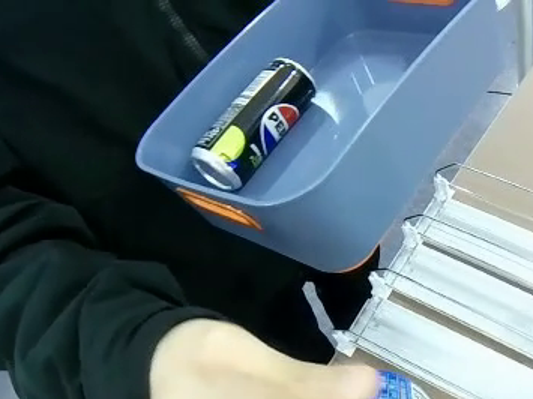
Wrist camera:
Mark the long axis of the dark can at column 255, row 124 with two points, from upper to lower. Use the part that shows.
column 304, row 69 and column 208, row 181
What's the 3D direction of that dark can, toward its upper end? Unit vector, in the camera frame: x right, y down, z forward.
x=0.58, y=-0.77, z=0.25
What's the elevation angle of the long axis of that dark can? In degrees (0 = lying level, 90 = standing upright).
2°
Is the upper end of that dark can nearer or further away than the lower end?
further away
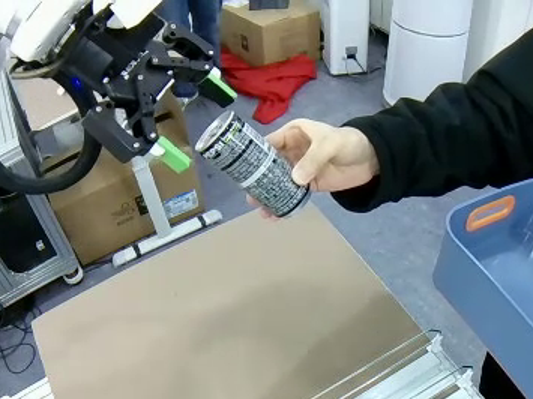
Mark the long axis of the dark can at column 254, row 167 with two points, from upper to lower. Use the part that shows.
column 211, row 124 and column 297, row 210
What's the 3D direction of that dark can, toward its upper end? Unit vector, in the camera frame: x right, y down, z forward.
x=-0.65, y=-0.65, z=-0.40
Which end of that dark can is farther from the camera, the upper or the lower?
lower
